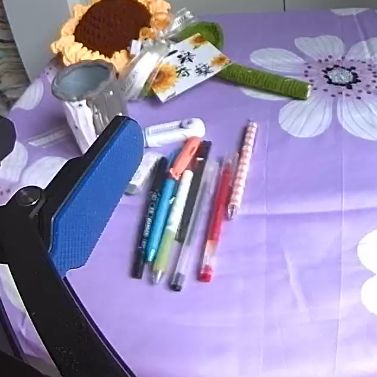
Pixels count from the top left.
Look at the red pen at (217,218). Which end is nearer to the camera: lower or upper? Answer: Lower.
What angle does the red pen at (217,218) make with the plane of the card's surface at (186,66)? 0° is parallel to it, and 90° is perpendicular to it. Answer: 9 degrees.
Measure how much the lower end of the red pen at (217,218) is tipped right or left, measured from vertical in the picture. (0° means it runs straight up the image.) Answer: 12 degrees left.
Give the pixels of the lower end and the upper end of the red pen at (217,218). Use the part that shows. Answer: (203,281) and (231,154)
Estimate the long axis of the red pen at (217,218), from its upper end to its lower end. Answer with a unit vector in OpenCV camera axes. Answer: [-0.25, 0.79, -0.56]
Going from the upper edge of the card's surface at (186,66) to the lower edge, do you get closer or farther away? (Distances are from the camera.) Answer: Closer.
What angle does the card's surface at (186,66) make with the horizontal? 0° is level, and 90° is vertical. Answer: 10 degrees.
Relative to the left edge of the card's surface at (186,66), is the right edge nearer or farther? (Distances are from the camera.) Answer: Nearer.
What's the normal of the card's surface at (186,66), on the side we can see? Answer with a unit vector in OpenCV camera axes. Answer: [-0.21, -0.47, -0.86]
